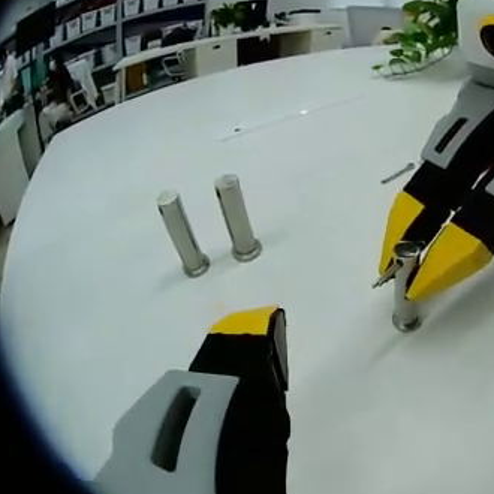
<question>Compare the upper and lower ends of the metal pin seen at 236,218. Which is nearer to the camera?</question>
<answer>upper</answer>
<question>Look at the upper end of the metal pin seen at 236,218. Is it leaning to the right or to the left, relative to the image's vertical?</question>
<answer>left</answer>
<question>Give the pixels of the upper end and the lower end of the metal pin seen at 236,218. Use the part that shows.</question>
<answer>224,175 and 250,260</answer>
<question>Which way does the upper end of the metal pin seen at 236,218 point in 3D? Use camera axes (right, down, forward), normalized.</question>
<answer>x=-0.26, y=-0.75, z=-0.61</answer>
